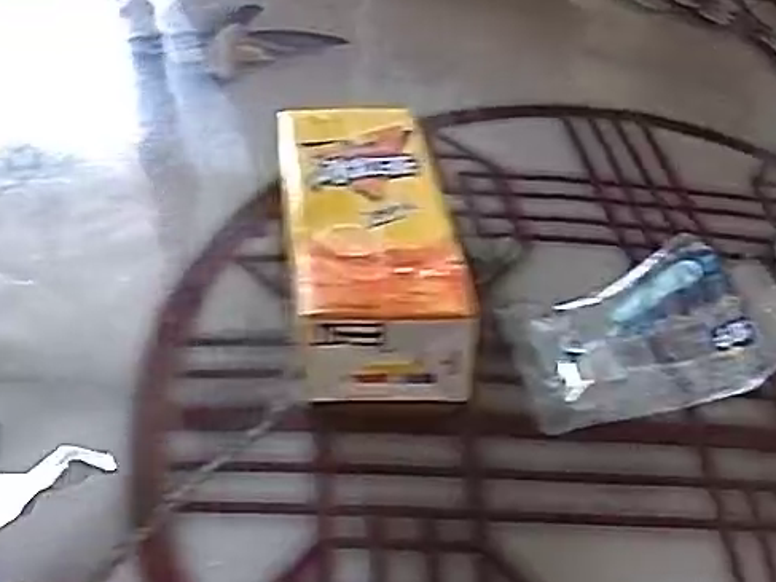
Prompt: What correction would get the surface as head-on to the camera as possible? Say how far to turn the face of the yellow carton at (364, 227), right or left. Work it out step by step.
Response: Normal (right, down, forward): x=0.04, y=-0.77, z=-0.63
Result: turn it left by 1°

